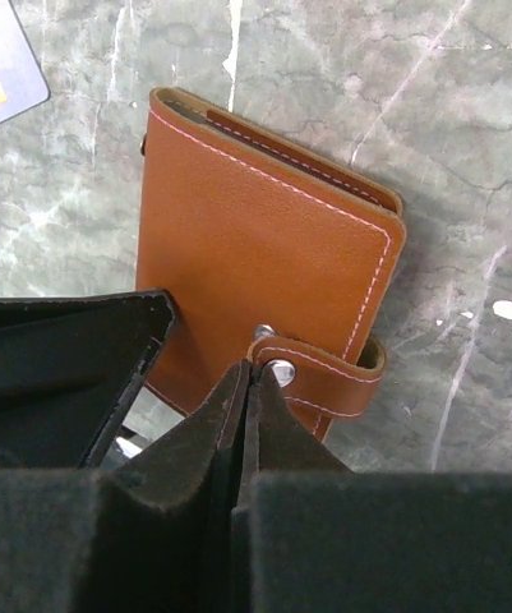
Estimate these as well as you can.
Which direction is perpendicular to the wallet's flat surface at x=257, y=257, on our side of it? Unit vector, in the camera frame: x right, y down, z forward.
(-0.57, 0.46, -0.68)
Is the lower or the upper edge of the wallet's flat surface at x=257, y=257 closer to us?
upper
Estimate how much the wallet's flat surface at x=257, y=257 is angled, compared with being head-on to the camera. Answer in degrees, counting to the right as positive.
-39
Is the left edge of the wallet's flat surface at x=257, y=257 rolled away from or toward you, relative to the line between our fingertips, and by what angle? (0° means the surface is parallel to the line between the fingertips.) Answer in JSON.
{"direction": "away", "degrees": 33}
